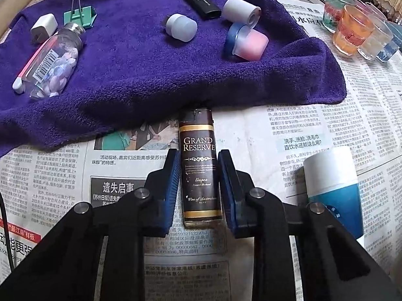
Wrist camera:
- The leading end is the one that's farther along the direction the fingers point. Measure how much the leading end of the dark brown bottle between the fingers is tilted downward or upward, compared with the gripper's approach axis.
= 44° upward
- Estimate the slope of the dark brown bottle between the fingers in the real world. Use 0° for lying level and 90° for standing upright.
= 2°
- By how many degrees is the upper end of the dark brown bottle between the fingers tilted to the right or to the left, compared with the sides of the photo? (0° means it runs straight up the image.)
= 4° to the left
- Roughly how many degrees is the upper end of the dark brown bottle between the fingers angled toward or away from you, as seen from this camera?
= 13° away from me
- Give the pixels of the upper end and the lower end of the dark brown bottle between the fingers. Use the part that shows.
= (194, 108) and (203, 227)
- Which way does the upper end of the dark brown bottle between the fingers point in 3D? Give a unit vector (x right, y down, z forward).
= [-0.08, -0.95, 0.30]
